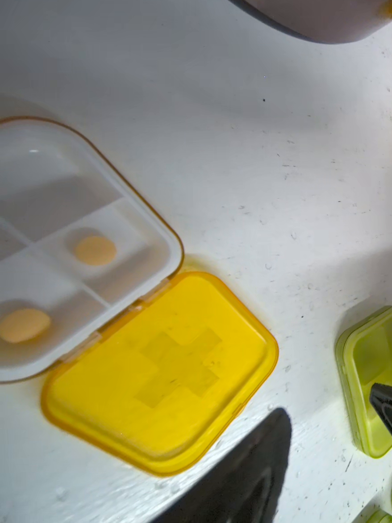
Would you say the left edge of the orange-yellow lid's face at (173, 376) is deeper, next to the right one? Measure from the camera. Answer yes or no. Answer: No.
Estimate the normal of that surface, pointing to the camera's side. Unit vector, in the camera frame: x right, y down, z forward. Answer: x=0.29, y=0.04, z=-0.96
